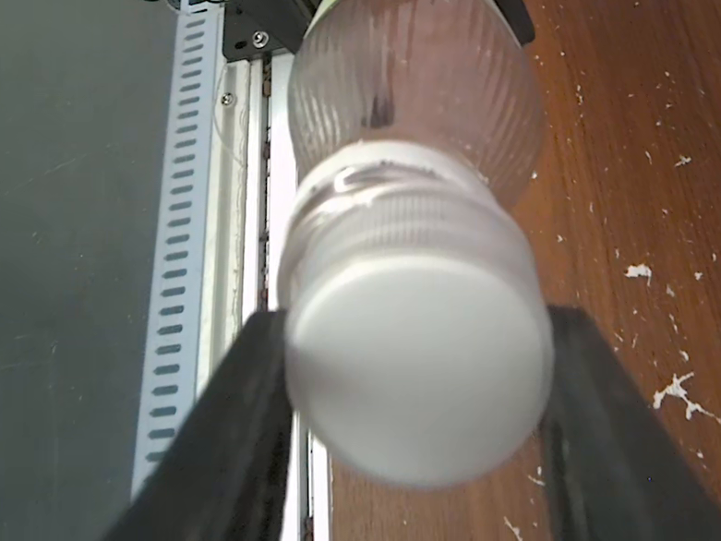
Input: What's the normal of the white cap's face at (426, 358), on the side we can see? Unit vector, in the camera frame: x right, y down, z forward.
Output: x=-0.08, y=0.55, z=-0.83
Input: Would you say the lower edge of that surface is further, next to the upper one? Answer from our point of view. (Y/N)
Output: Y
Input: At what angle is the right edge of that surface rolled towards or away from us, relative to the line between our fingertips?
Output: 2 degrees towards us
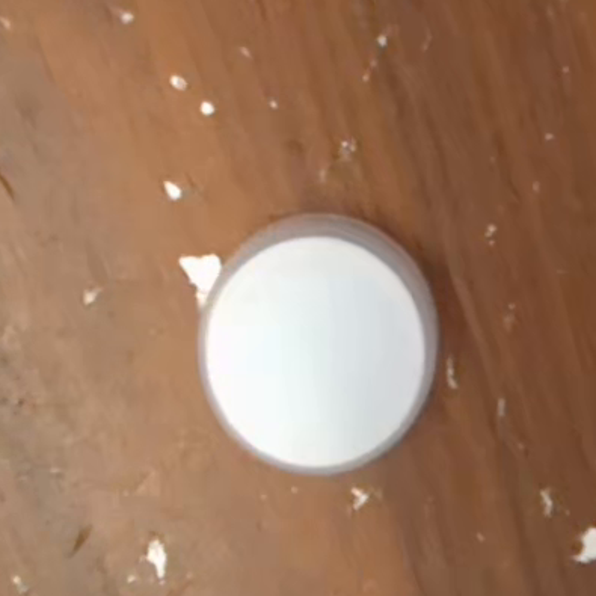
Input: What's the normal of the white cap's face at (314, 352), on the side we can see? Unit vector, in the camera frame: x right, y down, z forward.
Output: x=0.03, y=0.12, z=-0.99
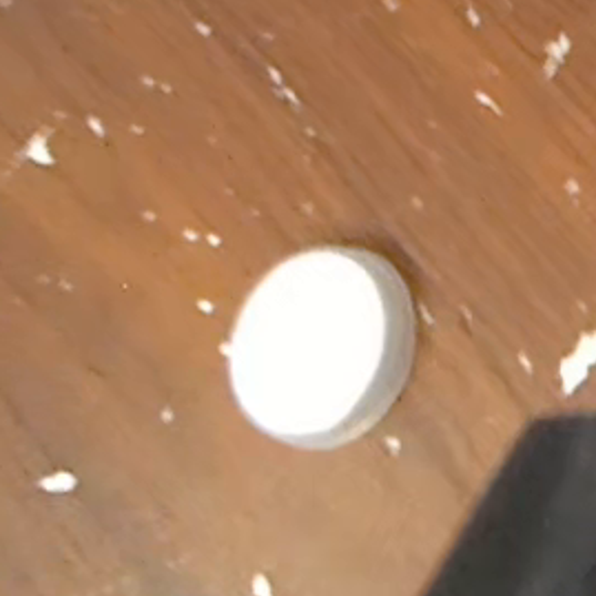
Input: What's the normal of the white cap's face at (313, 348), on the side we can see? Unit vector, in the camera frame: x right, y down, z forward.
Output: x=-0.32, y=-0.14, z=-0.94
